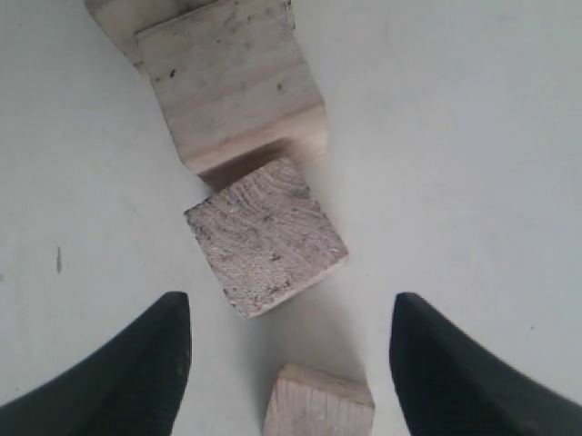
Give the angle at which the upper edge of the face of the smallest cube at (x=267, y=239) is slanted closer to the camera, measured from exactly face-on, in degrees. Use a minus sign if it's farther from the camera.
-7

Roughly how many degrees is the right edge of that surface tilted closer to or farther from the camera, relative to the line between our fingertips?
Closer by 7 deg.

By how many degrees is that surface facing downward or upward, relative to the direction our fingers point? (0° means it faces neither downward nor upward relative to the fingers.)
Up by 32 deg.

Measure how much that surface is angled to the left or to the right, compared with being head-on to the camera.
Left by 9 deg.

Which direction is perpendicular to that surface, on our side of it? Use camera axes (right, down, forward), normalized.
x=-0.10, y=-0.16, z=-0.98

